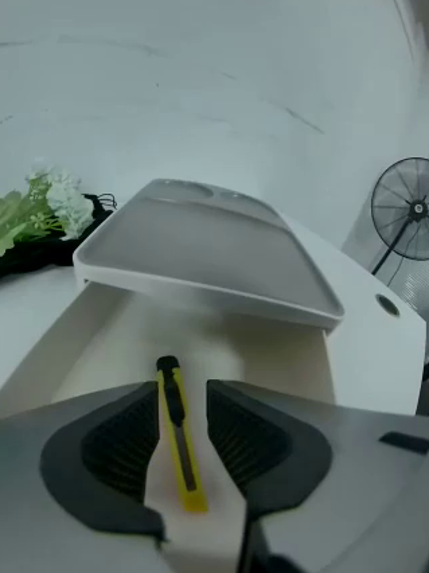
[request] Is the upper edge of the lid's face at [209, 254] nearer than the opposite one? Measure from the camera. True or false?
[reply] false
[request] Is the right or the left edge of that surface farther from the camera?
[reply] right
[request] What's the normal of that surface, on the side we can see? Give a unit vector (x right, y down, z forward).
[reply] x=0.28, y=-0.72, z=-0.63
